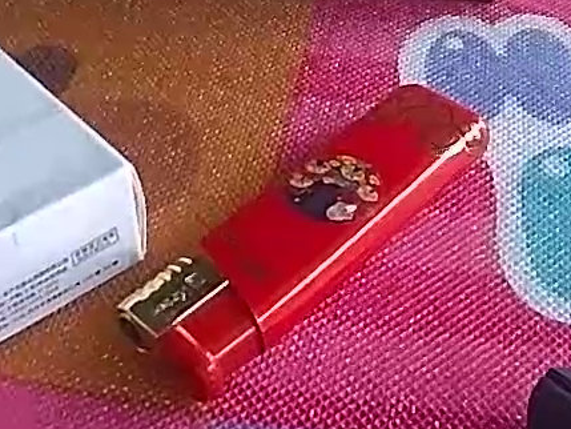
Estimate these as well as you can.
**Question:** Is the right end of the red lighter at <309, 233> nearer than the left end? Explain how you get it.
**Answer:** Ends: right <461, 97>; left <154, 366>
Axis, left to right (right, down, forward): x=0.64, y=-0.54, z=0.54
Result: no

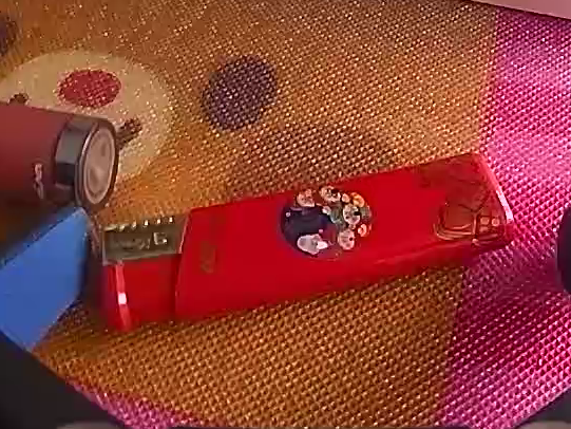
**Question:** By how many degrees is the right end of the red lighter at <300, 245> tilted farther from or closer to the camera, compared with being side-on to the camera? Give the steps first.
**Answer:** Ends: right <505, 193>; left <94, 286>
Axis, left to right (right, down, forward): x=0.97, y=-0.22, z=0.09
Result: farther by 6°

